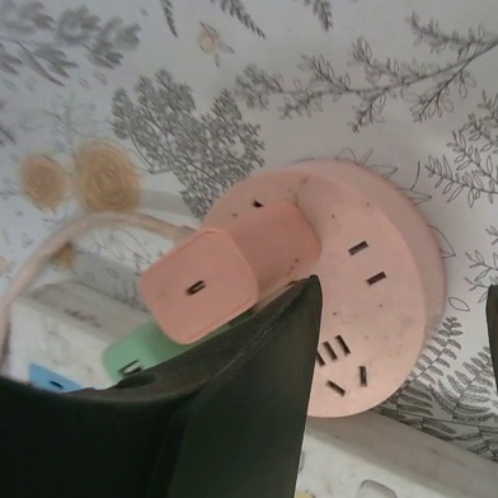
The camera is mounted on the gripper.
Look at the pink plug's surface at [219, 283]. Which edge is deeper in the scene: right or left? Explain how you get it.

Normal (right, down, forward): (-0.55, 0.23, -0.81)
Result: The left edge.

